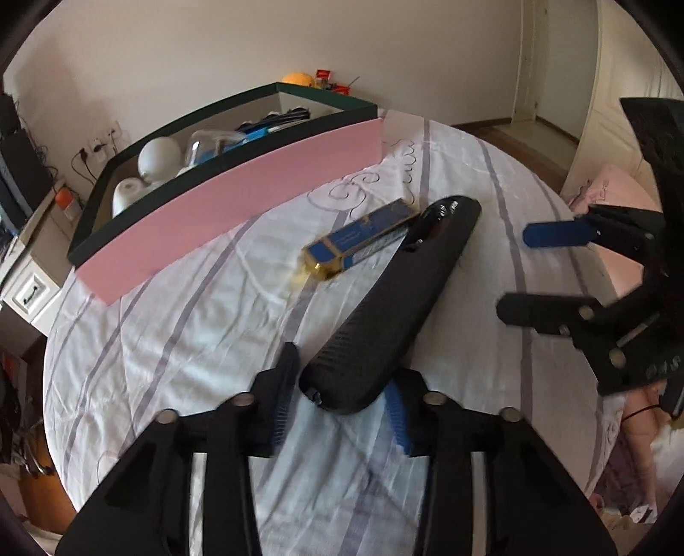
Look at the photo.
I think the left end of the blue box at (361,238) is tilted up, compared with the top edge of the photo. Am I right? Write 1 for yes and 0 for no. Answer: 0
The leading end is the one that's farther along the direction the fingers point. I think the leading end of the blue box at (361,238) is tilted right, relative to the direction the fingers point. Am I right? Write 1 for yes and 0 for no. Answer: 1
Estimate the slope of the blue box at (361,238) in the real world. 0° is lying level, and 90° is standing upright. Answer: 1 degree.
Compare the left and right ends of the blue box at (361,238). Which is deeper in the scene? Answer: The right end.
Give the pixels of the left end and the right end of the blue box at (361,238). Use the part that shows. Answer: (305,270) and (416,206)
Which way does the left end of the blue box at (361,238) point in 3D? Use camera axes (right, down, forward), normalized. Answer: x=-0.80, y=0.51, z=-0.32
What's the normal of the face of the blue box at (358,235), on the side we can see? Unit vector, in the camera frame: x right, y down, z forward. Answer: x=0.00, y=-0.55, z=-0.83
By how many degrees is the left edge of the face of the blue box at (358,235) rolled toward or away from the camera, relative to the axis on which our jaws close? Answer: Away from the camera by 2 degrees.
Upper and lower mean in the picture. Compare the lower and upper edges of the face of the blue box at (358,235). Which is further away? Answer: The upper edge.
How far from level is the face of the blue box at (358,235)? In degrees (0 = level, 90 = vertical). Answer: 6 degrees.
